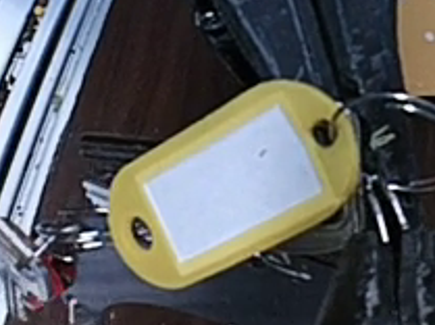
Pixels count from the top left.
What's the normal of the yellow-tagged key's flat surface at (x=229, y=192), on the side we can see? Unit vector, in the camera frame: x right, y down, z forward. x=-0.41, y=0.22, z=-0.88
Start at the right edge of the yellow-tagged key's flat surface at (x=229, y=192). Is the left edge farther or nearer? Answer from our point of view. Farther
